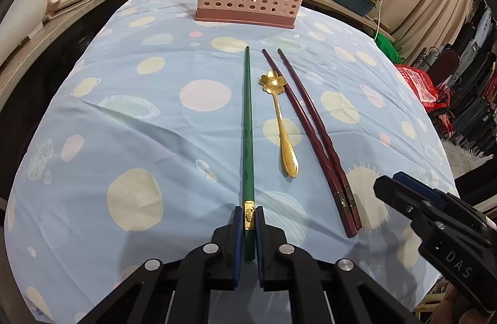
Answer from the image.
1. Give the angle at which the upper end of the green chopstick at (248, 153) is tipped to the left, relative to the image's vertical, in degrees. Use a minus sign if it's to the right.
1
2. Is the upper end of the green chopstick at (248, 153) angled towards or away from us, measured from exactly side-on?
away
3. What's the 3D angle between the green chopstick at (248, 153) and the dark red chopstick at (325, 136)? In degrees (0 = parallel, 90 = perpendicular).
11 degrees
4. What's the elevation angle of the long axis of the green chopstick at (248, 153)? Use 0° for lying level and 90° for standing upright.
1 degree
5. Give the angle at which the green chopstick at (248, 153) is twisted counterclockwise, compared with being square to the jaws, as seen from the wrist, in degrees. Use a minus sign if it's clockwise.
1
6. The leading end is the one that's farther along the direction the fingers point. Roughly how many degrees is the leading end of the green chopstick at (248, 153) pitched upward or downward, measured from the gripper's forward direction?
up by 46 degrees
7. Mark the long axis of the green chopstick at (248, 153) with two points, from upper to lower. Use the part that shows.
(247, 46) and (249, 260)
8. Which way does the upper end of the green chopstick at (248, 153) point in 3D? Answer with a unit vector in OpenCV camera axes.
x=-0.01, y=-0.88, z=0.48
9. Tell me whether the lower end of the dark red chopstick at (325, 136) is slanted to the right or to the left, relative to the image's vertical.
right
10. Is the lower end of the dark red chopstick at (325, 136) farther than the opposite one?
no
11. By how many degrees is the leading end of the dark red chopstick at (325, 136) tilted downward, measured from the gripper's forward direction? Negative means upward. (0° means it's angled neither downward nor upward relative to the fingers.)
-49
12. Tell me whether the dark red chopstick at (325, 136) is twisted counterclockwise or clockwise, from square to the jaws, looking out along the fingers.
CCW
